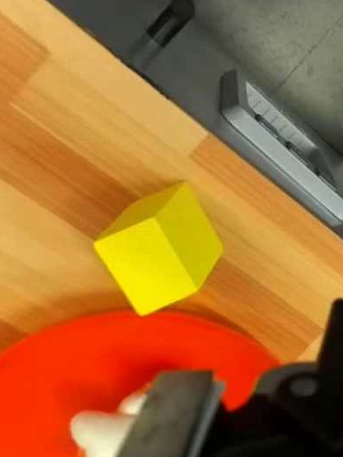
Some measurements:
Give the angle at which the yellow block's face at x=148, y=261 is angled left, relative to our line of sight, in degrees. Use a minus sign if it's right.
13

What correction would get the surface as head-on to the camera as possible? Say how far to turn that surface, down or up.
turn it 22 degrees up

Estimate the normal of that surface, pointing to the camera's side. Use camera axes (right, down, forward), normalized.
x=-0.18, y=0.33, z=-0.93

